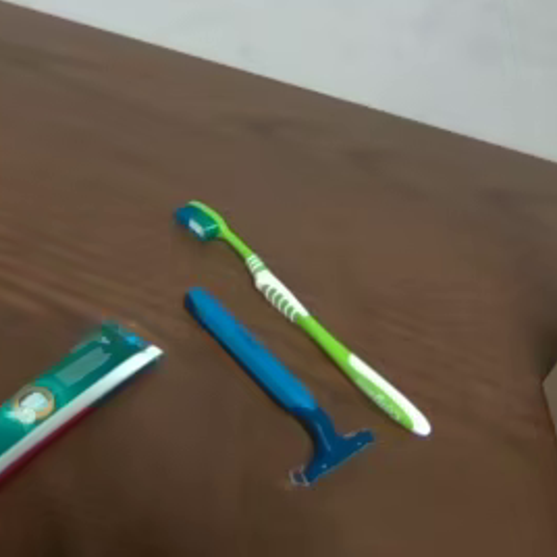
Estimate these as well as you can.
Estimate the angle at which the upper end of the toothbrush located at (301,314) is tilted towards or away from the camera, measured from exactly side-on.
away from the camera by 26°

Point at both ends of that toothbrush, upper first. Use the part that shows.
(188,200) and (424,438)

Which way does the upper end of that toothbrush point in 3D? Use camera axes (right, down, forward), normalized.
[-0.63, -0.62, 0.47]

